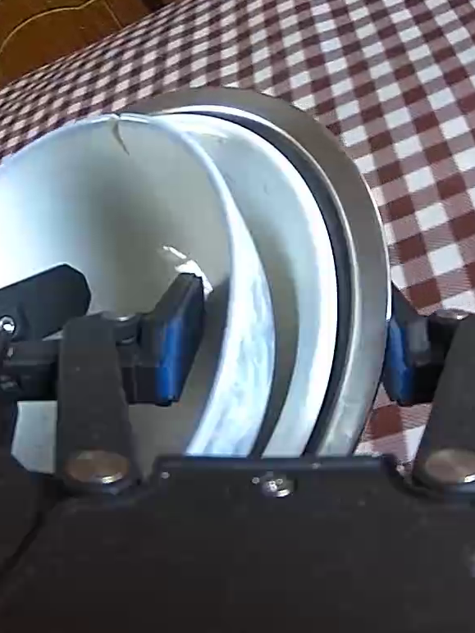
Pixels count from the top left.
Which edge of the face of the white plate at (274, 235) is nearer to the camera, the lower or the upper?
lower
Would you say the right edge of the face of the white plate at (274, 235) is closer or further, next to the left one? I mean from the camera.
closer
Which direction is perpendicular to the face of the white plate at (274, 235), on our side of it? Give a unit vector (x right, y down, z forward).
(-0.64, -0.16, -0.75)
